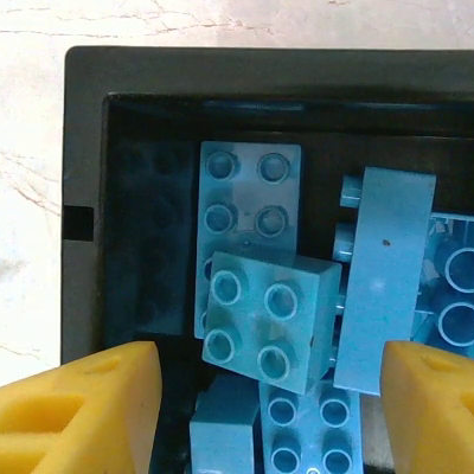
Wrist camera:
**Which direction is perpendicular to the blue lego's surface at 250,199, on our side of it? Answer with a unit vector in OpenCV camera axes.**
(-0.22, 0.19, -0.96)

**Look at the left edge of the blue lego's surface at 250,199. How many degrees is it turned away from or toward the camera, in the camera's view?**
11 deg away

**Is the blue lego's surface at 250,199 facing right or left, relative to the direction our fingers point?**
left

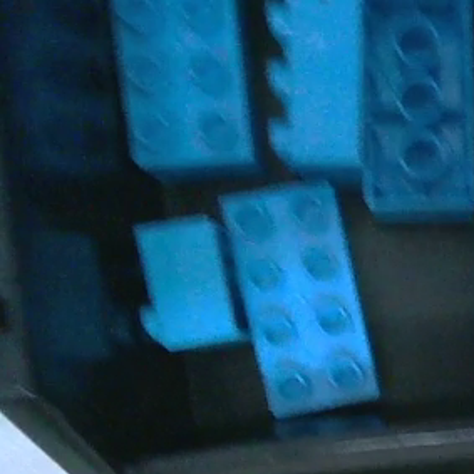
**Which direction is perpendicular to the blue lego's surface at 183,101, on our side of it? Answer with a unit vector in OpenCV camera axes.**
(-0.24, -0.22, -0.95)

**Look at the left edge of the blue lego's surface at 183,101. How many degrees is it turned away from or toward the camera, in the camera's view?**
17 deg away

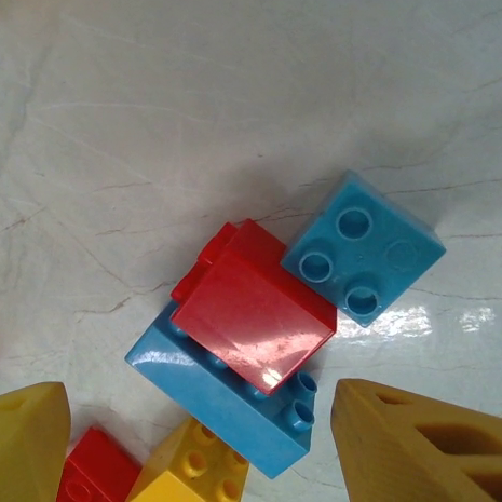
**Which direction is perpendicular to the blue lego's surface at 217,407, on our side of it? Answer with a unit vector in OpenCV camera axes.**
(-0.18, 0.35, -0.92)

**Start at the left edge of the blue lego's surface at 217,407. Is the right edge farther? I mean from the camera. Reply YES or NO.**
NO

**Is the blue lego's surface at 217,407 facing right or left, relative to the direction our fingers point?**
left

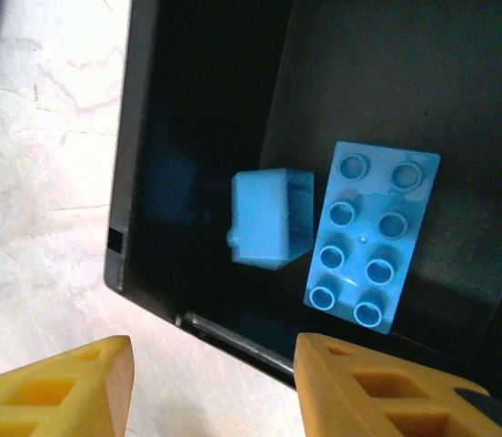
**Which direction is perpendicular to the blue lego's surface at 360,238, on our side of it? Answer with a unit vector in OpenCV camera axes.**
(-0.37, 0.20, -0.91)

